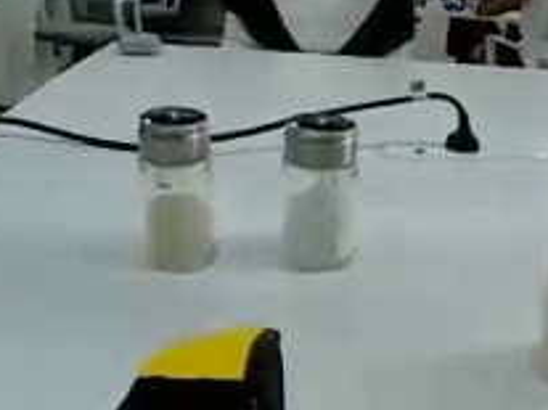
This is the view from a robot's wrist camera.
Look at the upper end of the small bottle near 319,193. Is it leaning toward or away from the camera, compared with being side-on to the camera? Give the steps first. Ends: upper 322,114; lower 319,272
Axis, lower to upper (right, down, forward): [0.00, -0.93, -0.38]
Result: Toward the camera
